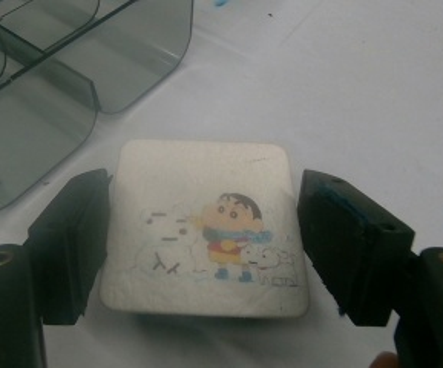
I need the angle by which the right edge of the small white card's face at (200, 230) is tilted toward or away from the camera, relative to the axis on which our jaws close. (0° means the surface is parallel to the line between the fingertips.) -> 1 degree toward the camera
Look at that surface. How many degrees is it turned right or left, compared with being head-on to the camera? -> 3 degrees right
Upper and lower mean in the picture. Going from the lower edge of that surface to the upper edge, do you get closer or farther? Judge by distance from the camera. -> Farther
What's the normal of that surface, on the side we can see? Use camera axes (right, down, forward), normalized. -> (0.10, -0.47, -0.88)
